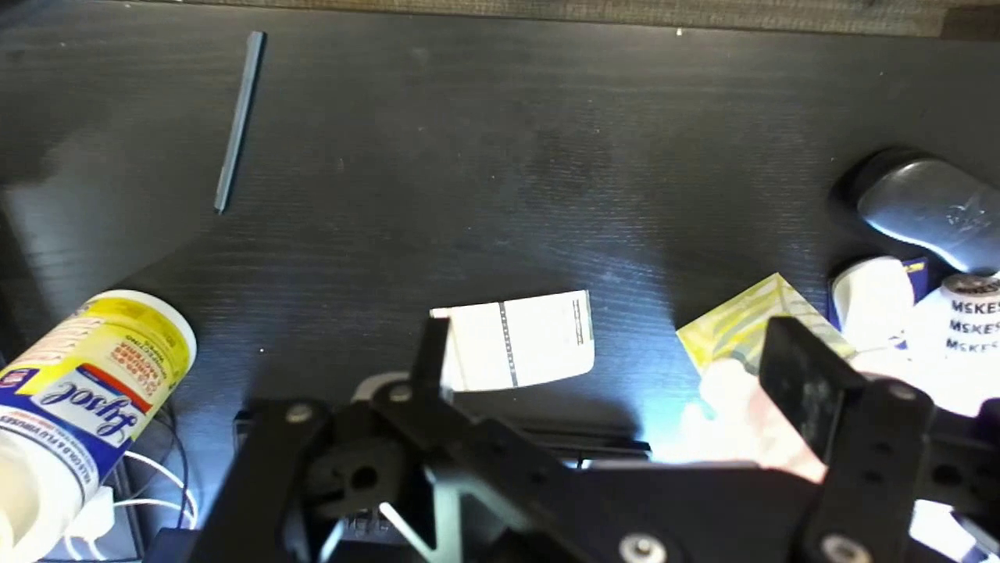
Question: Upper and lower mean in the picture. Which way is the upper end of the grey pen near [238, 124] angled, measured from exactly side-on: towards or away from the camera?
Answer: towards the camera

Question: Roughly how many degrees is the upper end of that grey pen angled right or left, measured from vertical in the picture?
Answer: right by 13°

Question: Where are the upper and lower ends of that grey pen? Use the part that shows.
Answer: [259, 31] and [218, 213]

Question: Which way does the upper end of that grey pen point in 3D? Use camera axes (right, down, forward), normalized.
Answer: [0.39, -0.83, -0.40]

